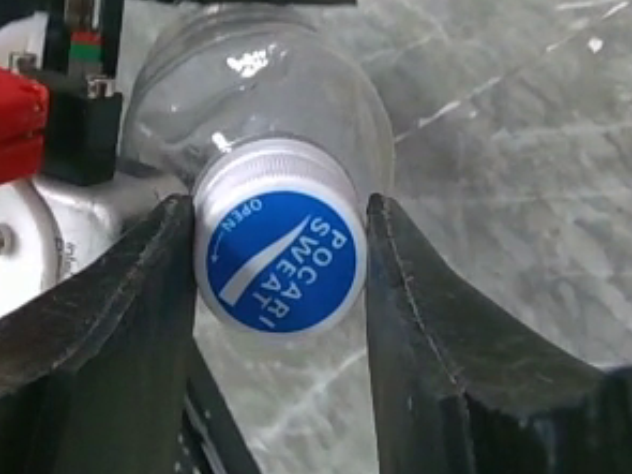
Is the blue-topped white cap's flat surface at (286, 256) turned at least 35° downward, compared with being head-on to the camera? No.
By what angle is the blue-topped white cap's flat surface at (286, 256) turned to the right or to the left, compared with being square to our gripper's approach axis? 2° to the right.
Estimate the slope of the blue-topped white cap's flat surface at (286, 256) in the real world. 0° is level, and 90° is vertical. 27°.
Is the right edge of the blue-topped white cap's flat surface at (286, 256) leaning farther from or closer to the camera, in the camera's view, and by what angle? 0°.
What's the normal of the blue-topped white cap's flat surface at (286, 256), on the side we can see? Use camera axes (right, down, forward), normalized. x=0.03, y=0.35, z=-0.94
